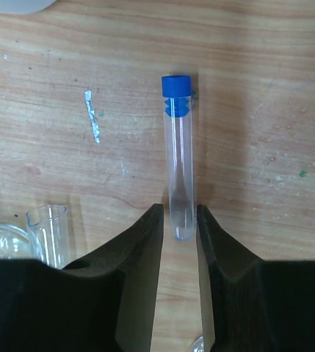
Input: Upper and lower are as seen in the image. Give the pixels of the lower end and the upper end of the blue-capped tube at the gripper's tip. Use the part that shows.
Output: x=183, y=241 and x=175, y=75
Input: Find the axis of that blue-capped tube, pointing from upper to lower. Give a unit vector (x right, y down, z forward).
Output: (0.07, 0.90, 0.42)
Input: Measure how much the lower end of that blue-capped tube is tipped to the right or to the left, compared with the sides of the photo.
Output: 3° to the right
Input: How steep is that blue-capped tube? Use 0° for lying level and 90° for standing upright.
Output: 4°
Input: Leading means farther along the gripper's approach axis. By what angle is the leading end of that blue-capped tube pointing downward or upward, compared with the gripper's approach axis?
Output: 66° upward
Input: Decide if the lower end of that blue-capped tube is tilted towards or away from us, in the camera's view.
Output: away from us
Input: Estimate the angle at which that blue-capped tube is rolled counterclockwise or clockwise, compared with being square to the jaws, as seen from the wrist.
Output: 2° counterclockwise
